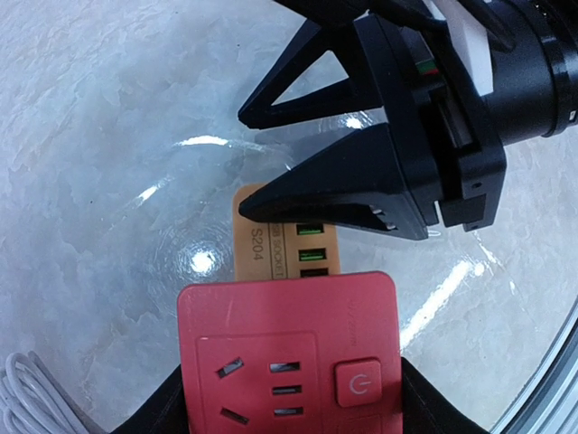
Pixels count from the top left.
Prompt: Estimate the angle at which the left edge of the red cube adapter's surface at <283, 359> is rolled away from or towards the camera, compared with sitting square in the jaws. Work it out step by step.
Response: Normal (right, down, forward): [0.06, -0.19, -0.98]
Line between the fingertips: [1.00, -0.02, -0.01]
Result: towards by 4°

